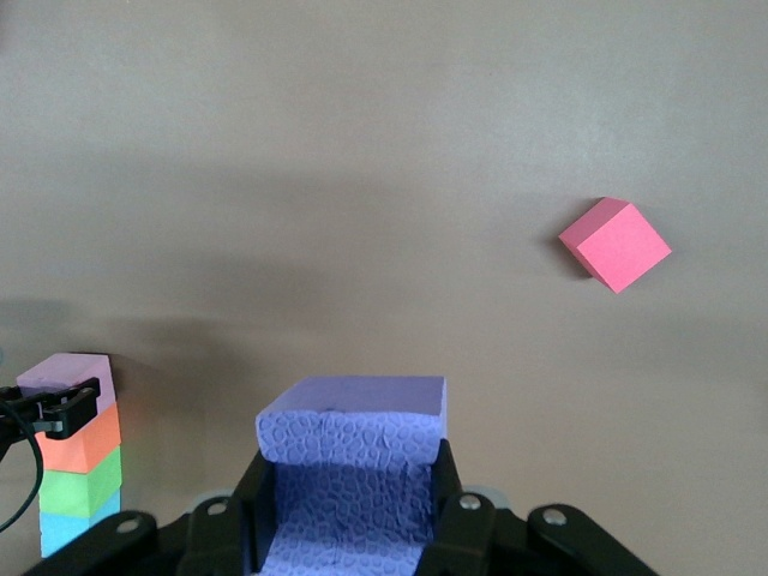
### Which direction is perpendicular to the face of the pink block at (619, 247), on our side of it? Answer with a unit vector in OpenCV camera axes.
[-0.10, 0.27, -0.96]

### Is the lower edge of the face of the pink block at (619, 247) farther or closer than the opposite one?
farther

